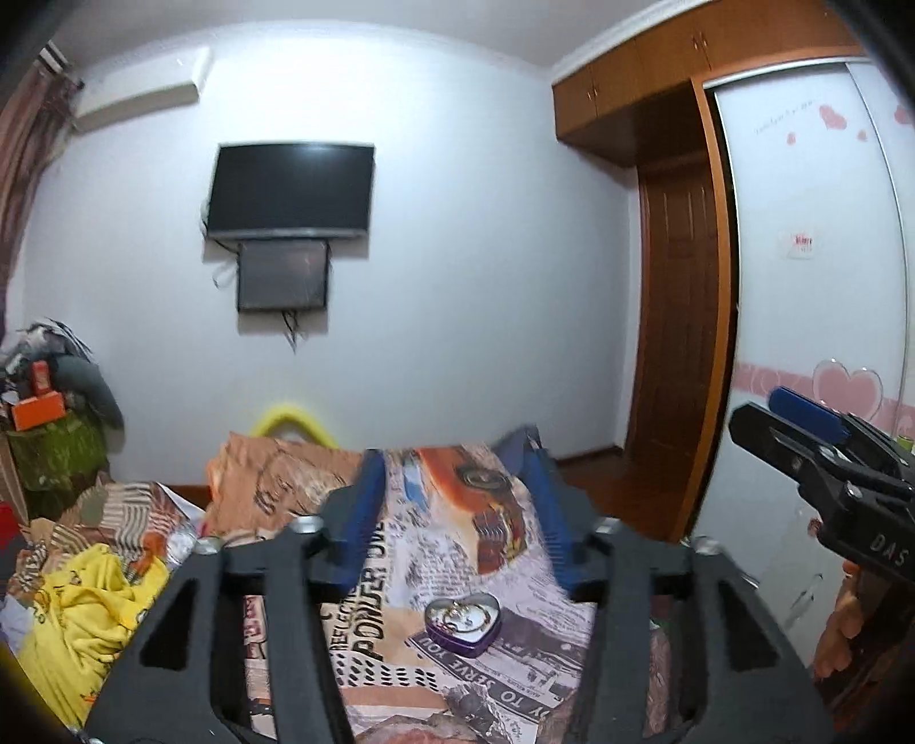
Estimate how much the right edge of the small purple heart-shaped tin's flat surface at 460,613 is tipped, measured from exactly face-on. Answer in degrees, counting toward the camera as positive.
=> 4
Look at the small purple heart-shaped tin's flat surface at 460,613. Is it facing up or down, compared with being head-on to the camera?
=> Up.
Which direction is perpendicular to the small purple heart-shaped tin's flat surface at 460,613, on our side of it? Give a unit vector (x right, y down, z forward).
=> x=-0.05, y=-0.99, z=-0.11
